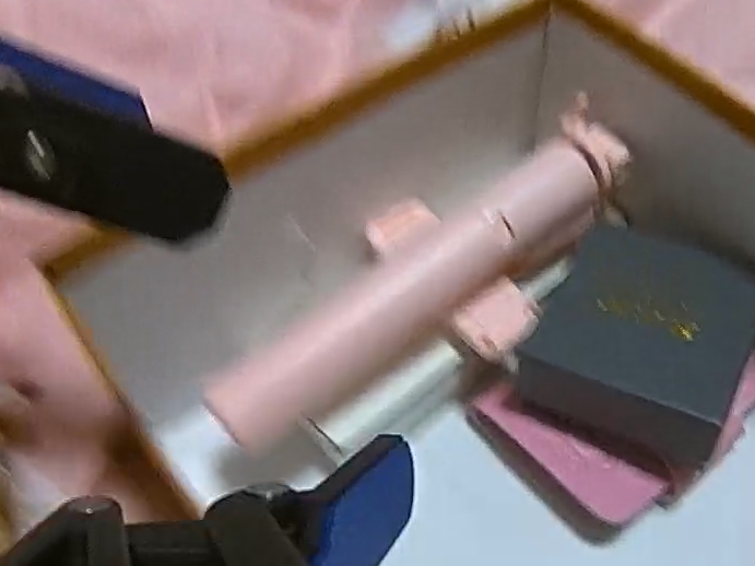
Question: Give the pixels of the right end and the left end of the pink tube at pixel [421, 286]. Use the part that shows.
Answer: [620, 143] and [226, 434]

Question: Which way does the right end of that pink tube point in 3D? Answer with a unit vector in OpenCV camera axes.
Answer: (0.80, -0.58, 0.13)

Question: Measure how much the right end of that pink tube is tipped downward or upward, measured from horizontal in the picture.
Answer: 36° upward.

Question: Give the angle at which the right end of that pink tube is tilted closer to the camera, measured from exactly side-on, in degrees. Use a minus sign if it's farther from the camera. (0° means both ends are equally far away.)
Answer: -11

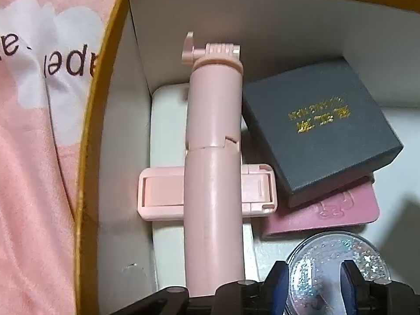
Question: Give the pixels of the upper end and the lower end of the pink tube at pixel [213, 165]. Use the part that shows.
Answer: [224, 35] and [212, 295]

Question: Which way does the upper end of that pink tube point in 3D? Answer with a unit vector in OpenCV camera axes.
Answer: (0.05, -0.95, 0.31)

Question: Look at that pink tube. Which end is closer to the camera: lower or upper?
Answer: The lower end.

